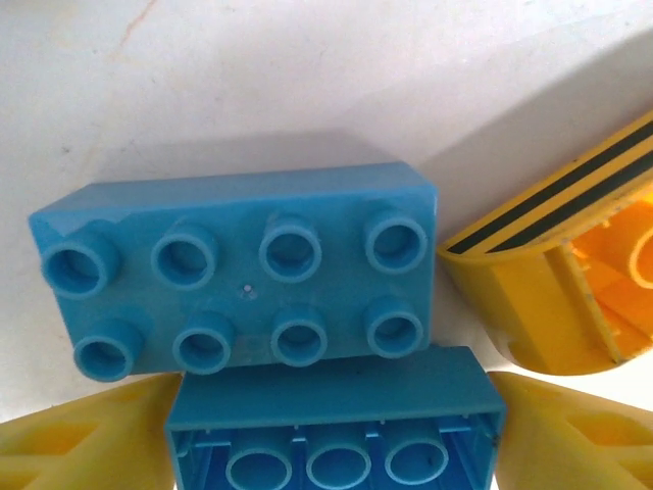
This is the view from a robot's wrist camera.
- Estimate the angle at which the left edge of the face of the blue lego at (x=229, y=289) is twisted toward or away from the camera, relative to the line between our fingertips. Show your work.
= Normal (right, down, forward): x=0.08, y=0.37, z=-0.93
Line between the fingertips: x=1.00, y=-0.02, z=-0.02
Result: Toward by 5 degrees
